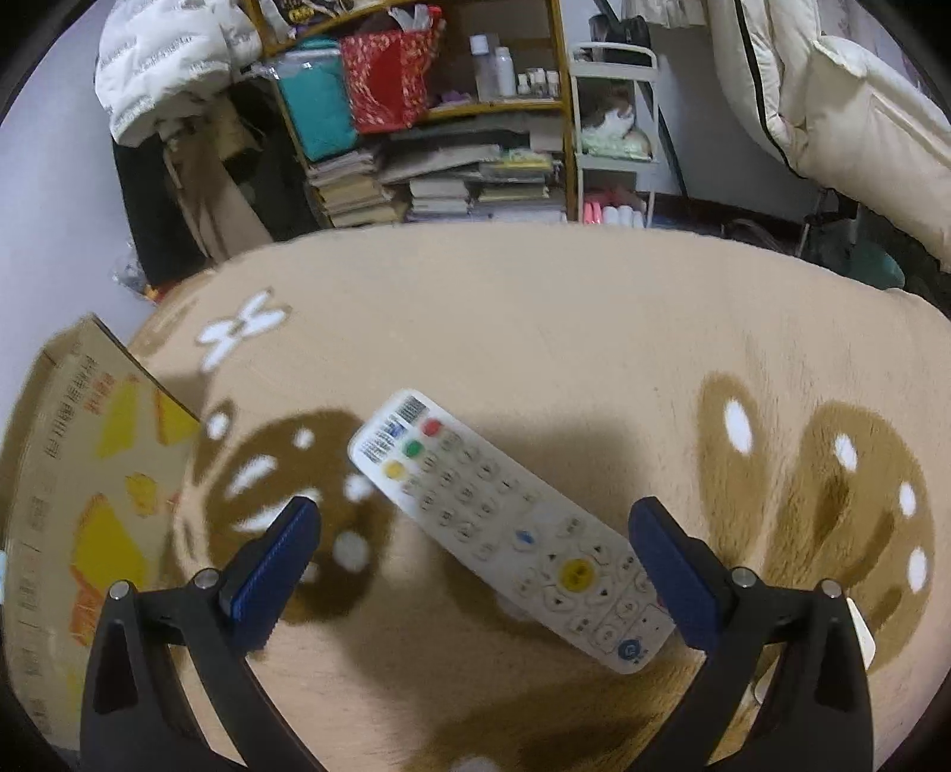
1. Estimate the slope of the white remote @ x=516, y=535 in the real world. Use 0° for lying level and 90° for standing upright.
7°
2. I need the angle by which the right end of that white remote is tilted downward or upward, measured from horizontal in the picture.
40° down
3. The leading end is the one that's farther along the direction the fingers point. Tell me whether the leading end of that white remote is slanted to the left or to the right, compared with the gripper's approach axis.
left
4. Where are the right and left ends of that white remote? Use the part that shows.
x=663, y=646 and x=377, y=409
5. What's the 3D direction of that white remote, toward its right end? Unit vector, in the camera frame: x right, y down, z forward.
x=0.73, y=0.56, z=-0.38
